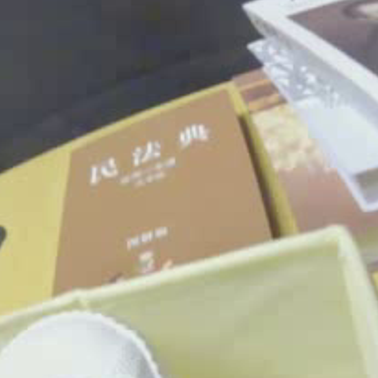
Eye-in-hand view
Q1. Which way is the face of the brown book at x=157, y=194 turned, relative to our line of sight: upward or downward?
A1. up

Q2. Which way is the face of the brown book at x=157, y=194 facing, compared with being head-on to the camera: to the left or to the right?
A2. left

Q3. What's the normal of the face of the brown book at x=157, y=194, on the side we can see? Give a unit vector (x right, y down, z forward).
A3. [-0.44, -0.70, -0.56]

